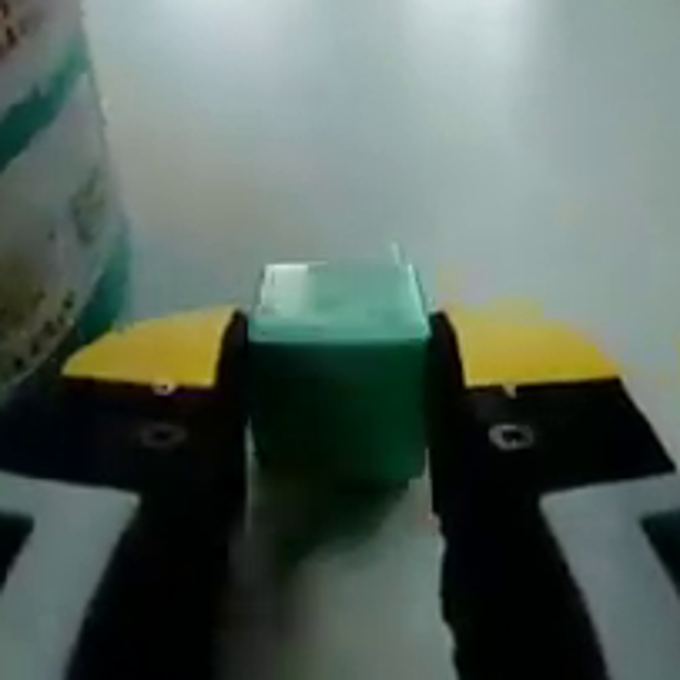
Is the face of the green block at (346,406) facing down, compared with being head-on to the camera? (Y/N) Y
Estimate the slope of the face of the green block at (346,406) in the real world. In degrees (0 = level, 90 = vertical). 72°
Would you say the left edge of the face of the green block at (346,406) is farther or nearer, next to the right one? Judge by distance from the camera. farther
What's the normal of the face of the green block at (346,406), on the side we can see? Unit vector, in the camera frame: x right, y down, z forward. (-0.13, 0.48, -0.87)
